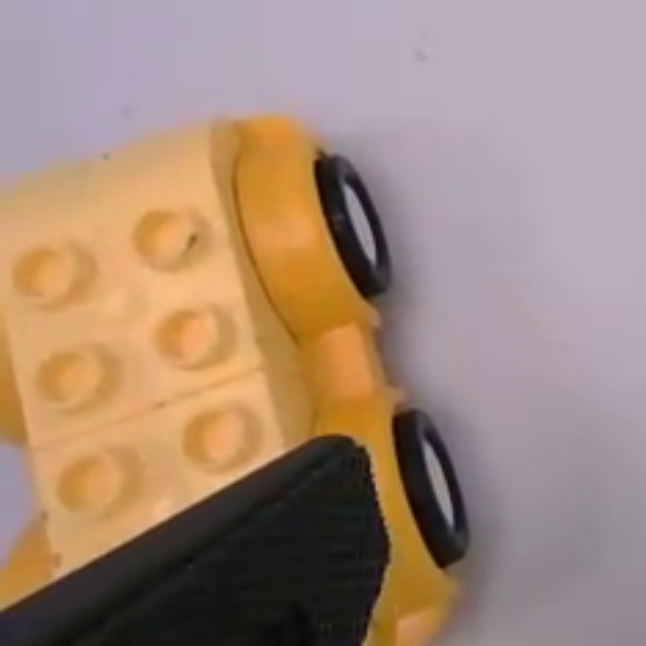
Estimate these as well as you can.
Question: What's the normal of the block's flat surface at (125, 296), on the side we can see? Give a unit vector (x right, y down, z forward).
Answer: (-0.24, -0.15, -0.96)

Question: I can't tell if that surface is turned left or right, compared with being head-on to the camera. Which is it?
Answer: Left

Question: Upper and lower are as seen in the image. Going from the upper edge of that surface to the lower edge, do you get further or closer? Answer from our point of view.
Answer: Closer

